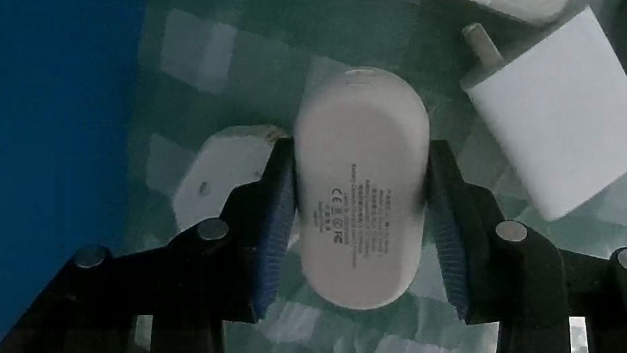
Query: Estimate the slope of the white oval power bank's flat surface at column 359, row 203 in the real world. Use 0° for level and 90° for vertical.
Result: 6°
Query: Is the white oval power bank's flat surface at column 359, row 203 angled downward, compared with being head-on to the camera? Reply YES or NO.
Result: YES
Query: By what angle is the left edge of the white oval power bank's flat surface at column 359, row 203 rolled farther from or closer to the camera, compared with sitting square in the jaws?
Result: farther by 5°
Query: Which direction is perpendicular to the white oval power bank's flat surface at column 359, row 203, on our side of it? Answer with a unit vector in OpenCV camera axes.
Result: x=-0.18, y=0.45, z=-0.87
